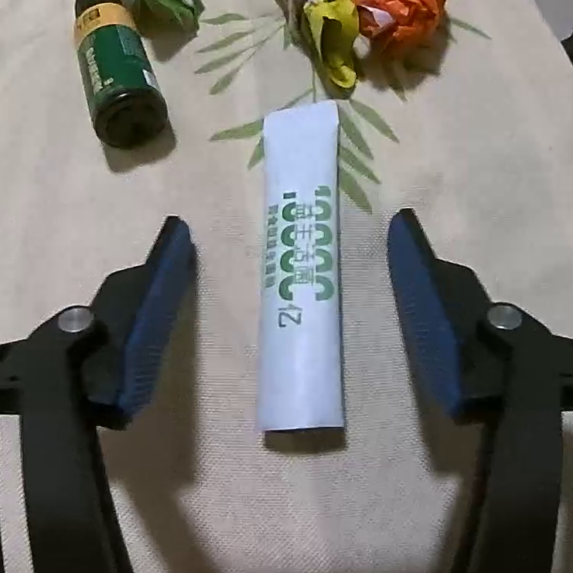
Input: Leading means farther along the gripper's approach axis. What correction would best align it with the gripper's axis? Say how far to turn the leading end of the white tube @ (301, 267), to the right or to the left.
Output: turn it 1° to the left
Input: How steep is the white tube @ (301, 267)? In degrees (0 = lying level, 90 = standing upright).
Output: 4°
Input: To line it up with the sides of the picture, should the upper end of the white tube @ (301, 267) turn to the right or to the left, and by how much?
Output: 0°
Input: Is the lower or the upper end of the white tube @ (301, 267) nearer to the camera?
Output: the lower end
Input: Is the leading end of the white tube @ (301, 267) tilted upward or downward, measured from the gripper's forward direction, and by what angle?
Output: 32° upward
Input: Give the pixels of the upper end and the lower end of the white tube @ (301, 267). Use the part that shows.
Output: (301, 100) and (301, 431)
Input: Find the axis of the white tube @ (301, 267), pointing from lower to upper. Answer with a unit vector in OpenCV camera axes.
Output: x=0.02, y=-0.93, z=0.36
